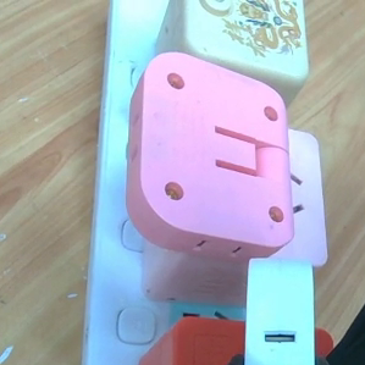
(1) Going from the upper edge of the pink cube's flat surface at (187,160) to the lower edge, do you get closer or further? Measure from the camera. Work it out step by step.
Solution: Normal (right, down, forward): x=0.35, y=-0.43, z=-0.83
Result: closer
